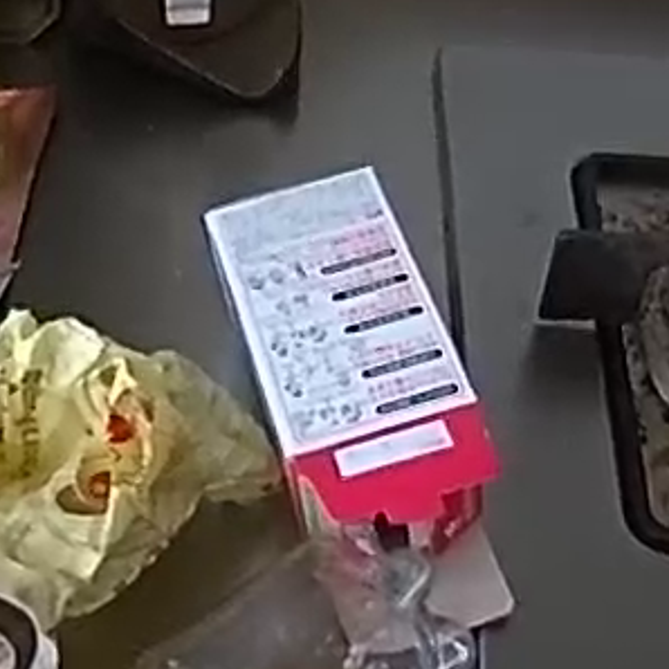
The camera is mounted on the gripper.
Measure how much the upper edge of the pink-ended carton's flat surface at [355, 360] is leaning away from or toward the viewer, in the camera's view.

39 degrees away

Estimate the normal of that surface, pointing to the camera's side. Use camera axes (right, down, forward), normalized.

x=-0.12, y=-0.65, z=-0.75

